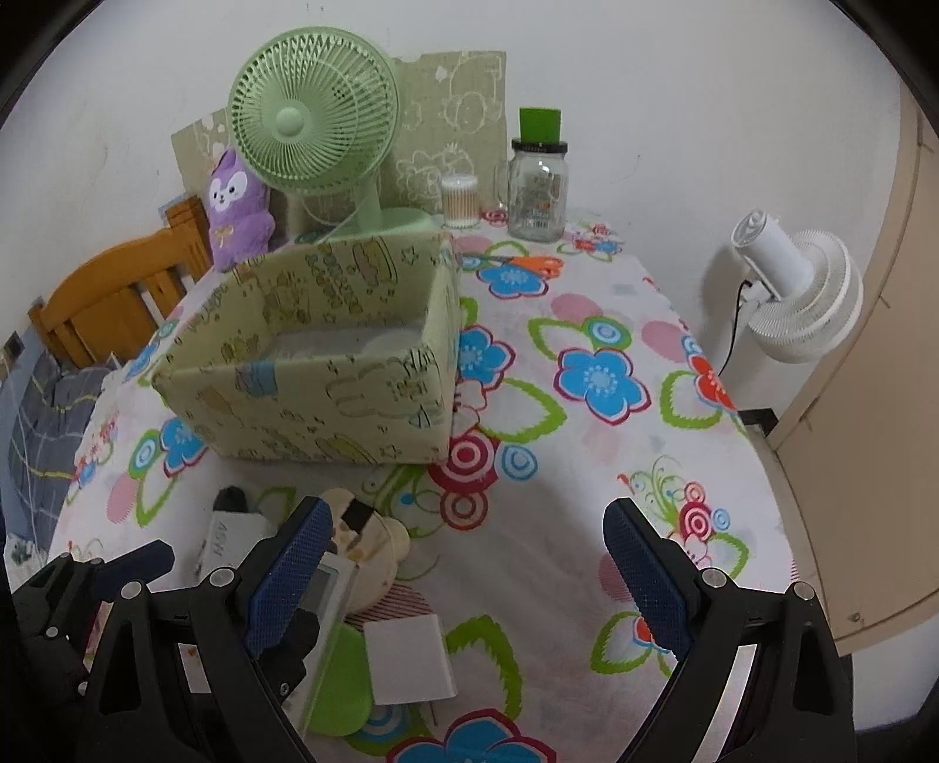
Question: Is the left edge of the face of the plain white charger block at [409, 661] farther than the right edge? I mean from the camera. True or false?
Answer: True.

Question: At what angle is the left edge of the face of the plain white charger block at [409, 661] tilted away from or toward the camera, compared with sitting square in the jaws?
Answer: Away from the camera by 5 degrees.

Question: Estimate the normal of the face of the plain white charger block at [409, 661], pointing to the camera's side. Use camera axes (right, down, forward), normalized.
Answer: (-0.08, -0.70, -0.71)

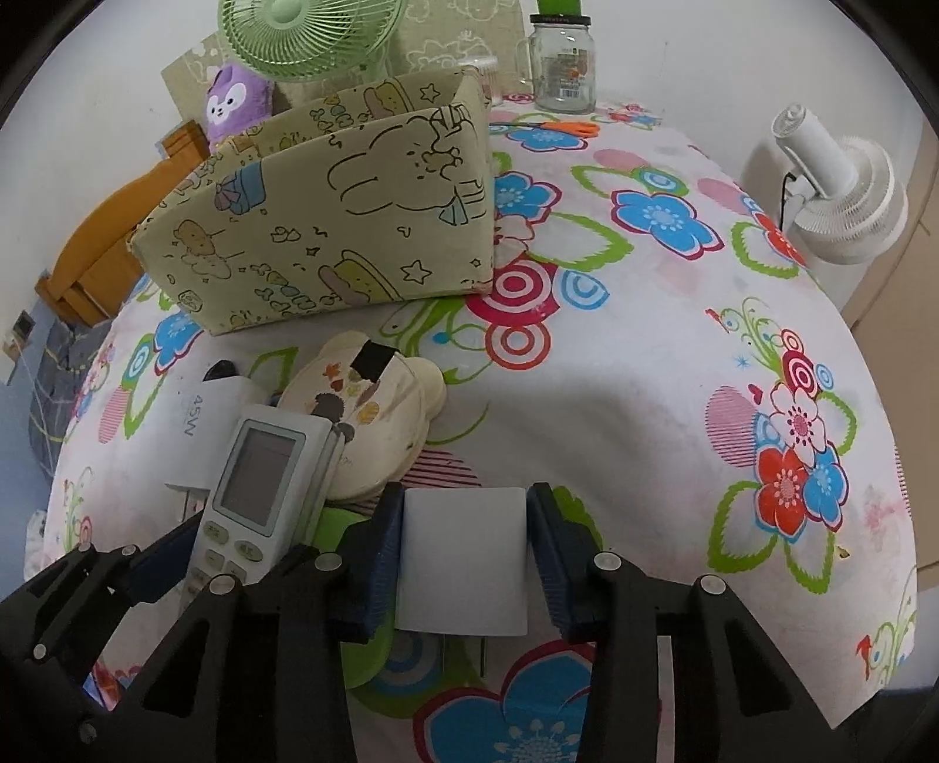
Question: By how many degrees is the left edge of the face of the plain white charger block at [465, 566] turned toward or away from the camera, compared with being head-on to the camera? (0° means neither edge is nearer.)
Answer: Away from the camera by 4 degrees.

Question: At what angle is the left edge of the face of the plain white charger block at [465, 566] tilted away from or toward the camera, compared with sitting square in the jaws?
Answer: Away from the camera by 4 degrees.

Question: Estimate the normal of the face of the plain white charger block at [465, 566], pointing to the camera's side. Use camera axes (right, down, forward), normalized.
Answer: (-0.06, -0.33, -0.94)

